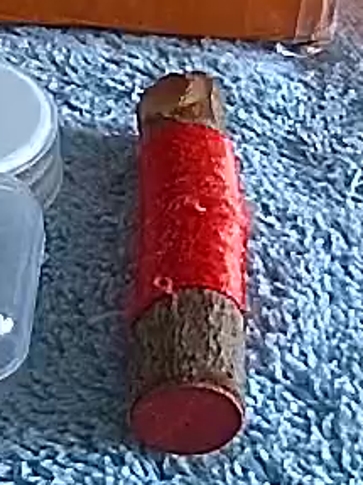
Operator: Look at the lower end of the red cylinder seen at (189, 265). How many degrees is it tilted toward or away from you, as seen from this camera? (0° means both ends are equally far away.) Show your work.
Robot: Ends: lower (187, 457); upper (186, 73)
Axis, upper to lower (right, down, forward): x=0.00, y=0.65, z=-0.76
Result: toward by 50°
